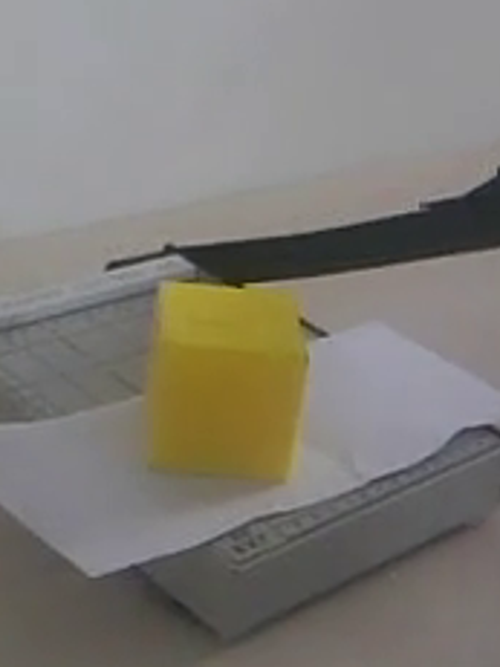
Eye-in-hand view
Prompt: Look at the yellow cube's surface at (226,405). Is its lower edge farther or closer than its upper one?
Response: farther

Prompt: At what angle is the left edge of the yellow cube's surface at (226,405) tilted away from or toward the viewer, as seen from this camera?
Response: toward by 5°

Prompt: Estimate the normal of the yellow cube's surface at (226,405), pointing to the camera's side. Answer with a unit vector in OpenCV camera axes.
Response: (0.09, 0.45, -0.89)

